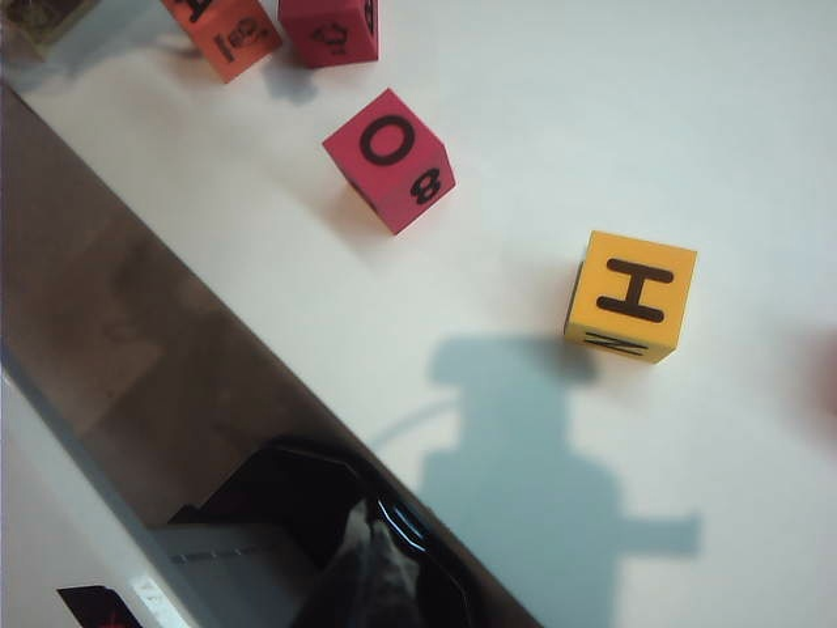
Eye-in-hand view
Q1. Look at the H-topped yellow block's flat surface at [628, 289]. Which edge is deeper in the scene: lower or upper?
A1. The upper edge.

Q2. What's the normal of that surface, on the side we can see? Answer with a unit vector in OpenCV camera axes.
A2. [-0.17, -0.18, -0.97]

